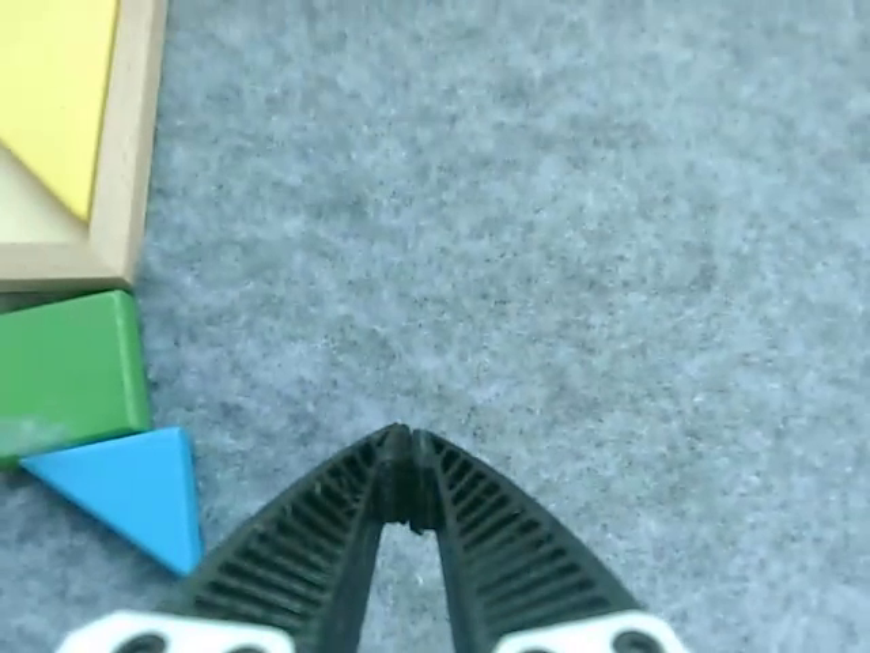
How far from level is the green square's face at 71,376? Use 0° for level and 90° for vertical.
1 deg
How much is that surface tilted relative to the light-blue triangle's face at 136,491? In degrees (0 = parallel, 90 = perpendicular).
2 deg
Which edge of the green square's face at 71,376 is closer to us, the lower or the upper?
Lower
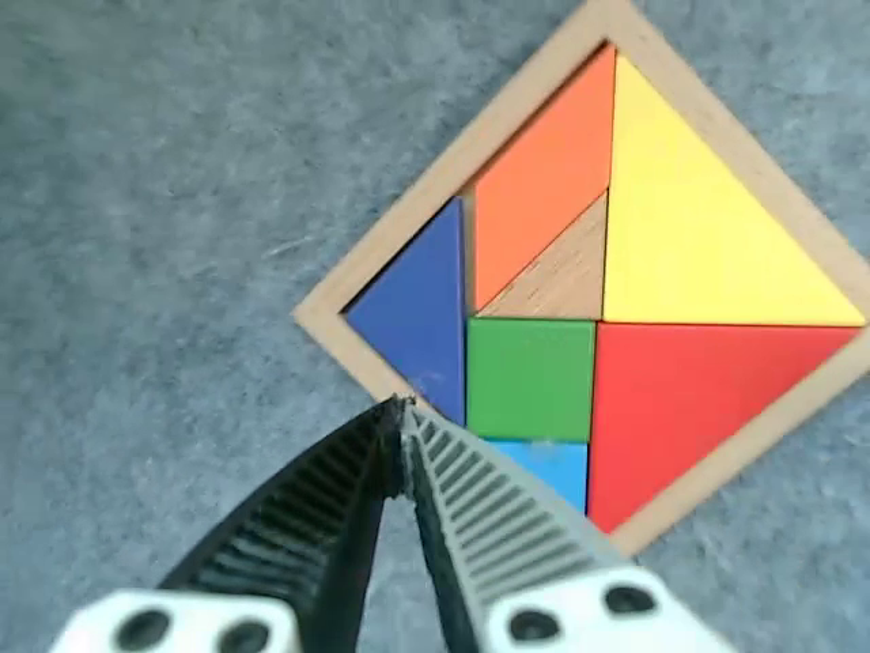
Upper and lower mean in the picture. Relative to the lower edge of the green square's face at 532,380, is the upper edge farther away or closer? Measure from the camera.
Closer
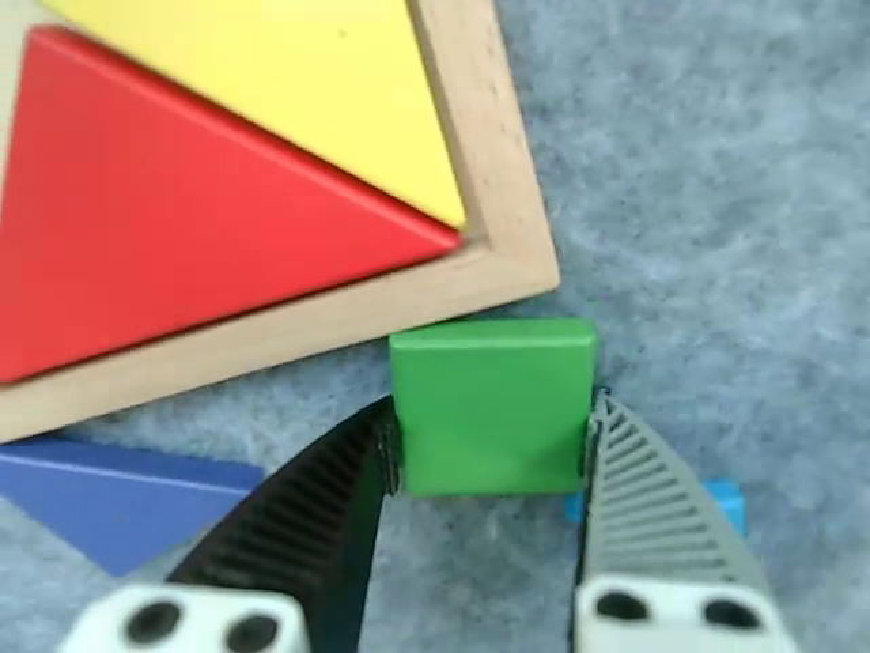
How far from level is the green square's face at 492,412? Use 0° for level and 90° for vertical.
1 deg
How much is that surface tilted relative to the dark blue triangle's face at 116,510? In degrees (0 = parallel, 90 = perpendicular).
1 deg
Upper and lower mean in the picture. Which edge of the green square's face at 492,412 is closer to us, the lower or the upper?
Upper
